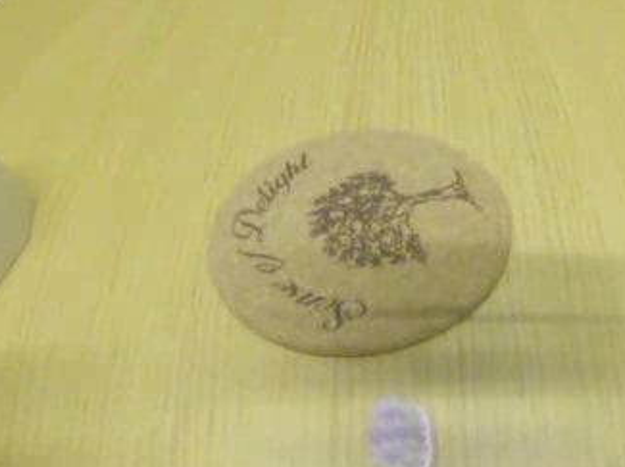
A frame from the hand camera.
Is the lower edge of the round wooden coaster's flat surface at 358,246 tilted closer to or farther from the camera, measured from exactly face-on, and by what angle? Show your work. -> Normal (right, down, forward): [-0.15, -0.57, -0.80]
Result: 34 degrees closer
